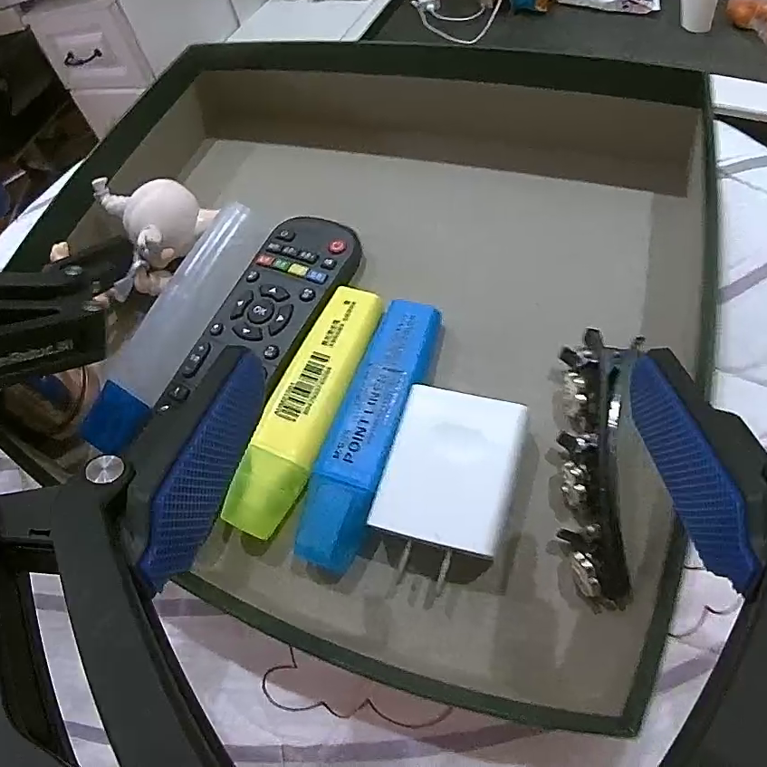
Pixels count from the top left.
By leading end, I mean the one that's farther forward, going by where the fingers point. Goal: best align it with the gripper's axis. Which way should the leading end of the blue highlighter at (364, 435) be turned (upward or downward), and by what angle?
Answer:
Turn it 33 deg downward.
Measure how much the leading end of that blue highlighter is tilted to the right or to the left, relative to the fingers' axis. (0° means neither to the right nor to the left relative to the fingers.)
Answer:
18 deg to the right.
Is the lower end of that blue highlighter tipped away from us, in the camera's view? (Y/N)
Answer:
N
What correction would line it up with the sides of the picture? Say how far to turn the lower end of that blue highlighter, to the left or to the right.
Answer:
Turn it 20 deg to the right.
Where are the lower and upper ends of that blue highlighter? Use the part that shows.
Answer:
(315, 569) and (414, 299)
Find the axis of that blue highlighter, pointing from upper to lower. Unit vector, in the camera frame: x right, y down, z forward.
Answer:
(-0.32, 0.87, -0.37)
